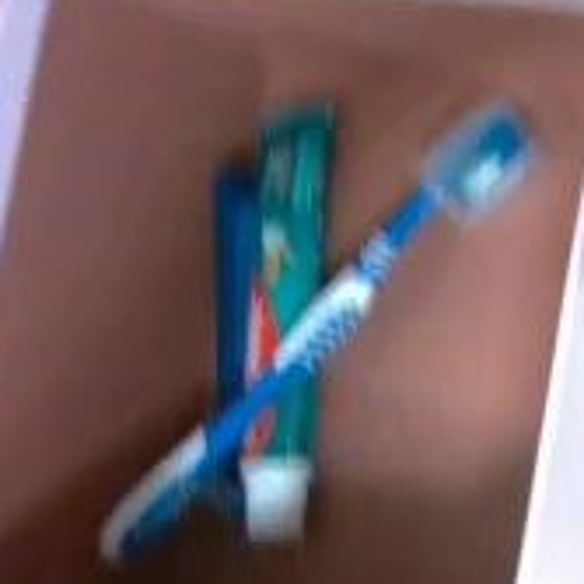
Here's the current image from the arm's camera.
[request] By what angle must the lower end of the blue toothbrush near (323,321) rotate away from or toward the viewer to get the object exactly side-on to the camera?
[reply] Turn it 12° toward the viewer
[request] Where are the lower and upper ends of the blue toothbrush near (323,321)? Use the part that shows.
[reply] (107,561) and (512,112)
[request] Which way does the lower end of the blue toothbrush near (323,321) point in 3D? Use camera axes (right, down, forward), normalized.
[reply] [-0.62, 0.76, 0.20]
